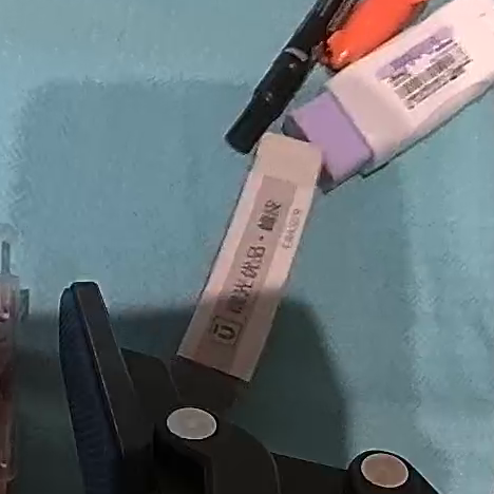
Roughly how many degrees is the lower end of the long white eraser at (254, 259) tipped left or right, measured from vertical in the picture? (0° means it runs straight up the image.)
20° left.

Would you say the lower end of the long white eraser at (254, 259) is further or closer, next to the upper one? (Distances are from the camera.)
Closer.

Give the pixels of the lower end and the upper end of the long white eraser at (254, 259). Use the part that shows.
(207, 377) and (293, 137)

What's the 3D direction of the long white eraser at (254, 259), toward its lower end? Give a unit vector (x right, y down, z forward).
[-0.31, 0.89, -0.34]

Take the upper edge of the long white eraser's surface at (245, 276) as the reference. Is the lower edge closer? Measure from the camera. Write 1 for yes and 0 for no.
1

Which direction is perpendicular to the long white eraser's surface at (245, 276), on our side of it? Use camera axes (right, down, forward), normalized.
[0.06, -0.34, -0.94]

